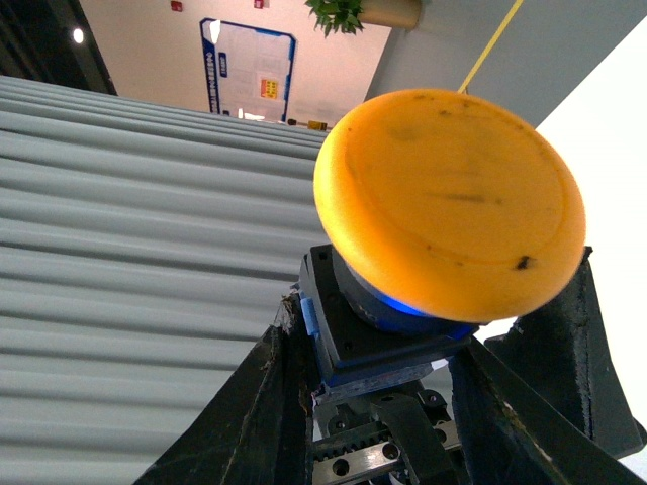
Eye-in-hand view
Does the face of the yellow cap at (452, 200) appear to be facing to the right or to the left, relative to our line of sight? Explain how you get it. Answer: Normal (right, down, forward): [0.11, -0.35, -0.93]
Result: right
